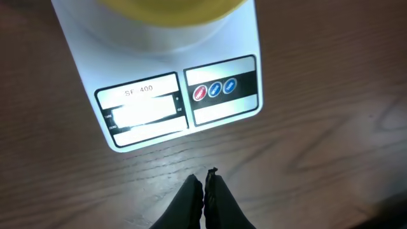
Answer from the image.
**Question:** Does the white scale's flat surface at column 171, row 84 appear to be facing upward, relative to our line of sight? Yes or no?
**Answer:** no

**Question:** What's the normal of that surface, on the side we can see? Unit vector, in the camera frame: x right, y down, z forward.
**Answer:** [0.27, 0.34, -0.90]

